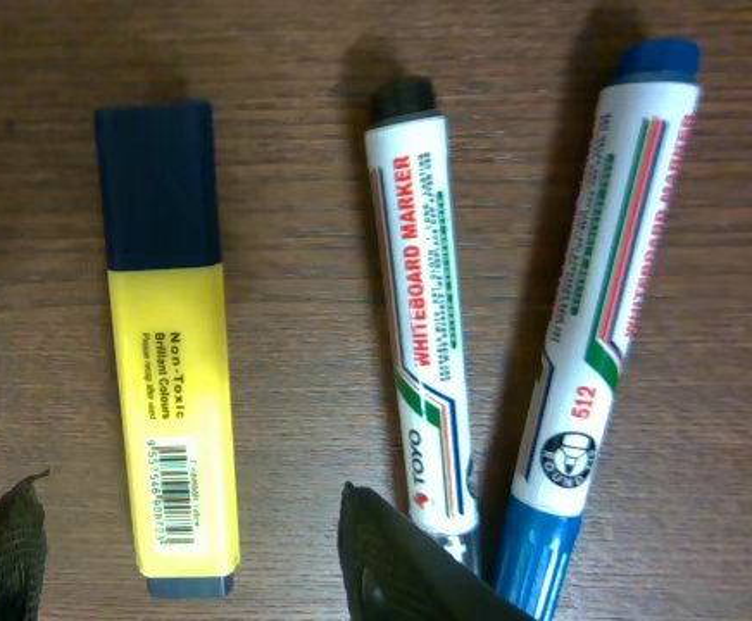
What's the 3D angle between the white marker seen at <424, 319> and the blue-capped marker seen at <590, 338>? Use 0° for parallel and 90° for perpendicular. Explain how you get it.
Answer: Ends: lower <446, 569>; upper <400, 79>
Axis, upper to lower (right, down, forward): [0.10, 0.97, 0.24]
Other ends: upper <672, 39>; lower <515, 609>
Other axis, lower to upper: [0.17, -0.97, -0.17]
Result: 16 degrees
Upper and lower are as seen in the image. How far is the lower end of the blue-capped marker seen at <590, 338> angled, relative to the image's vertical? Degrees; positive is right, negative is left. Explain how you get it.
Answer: Ends: lower <515, 609>; upper <672, 39>
Result: -15
